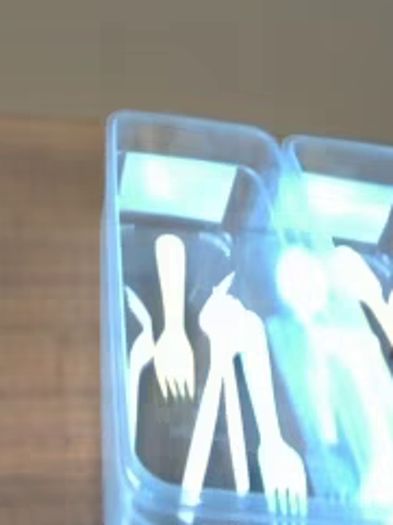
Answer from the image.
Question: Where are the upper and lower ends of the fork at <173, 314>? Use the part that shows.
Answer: <170, 235> and <176, 398>

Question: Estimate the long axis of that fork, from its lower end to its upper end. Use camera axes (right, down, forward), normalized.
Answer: [-0.04, -0.65, 0.76]

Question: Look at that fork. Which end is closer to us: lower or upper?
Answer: lower

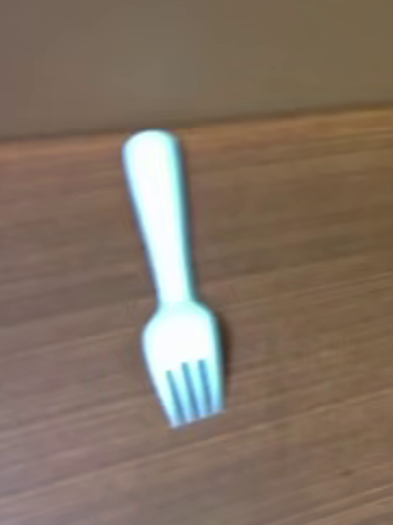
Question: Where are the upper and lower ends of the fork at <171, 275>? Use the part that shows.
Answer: <146, 131> and <197, 420>

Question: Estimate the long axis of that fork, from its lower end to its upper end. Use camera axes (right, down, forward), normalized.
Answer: [-0.16, -0.81, 0.56]

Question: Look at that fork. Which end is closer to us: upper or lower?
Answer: lower

